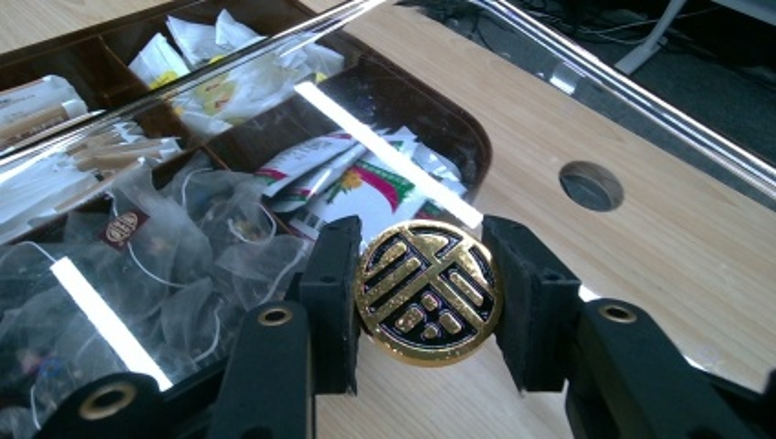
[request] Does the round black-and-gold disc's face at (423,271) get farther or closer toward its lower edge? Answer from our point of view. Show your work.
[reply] Normal (right, down, forward): x=0.00, y=-0.56, z=-0.83
Result: closer
